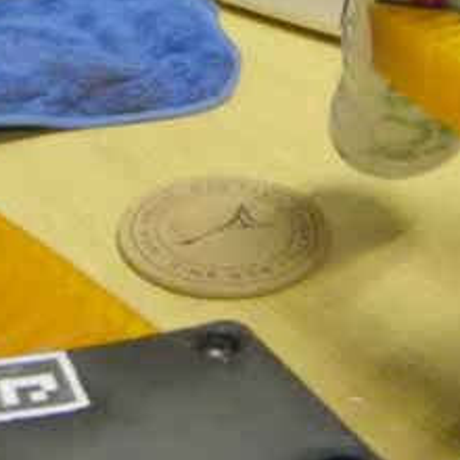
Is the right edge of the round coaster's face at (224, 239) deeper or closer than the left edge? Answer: deeper
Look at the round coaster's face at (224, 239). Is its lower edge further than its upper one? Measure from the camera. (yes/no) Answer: no
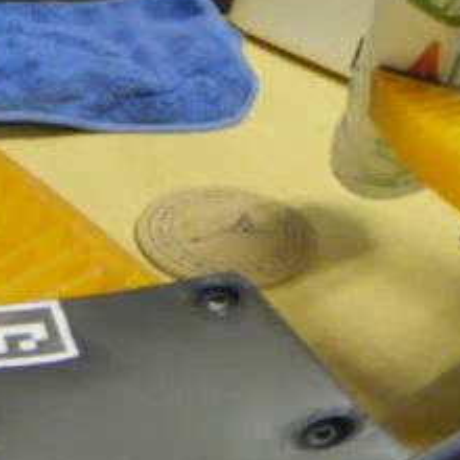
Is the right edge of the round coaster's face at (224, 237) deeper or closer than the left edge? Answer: deeper
